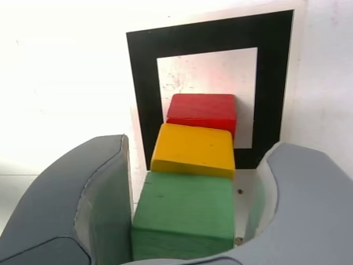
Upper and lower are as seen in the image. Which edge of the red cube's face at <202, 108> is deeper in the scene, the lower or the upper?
Upper

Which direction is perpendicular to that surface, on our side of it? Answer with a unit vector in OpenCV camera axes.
(0.01, -0.89, -0.46)

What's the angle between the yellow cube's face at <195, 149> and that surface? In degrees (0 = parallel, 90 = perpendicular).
3 degrees

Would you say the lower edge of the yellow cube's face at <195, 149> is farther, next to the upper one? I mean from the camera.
No

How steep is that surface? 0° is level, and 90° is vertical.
89 degrees

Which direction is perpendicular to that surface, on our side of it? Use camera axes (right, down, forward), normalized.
(0.06, -0.88, -0.47)

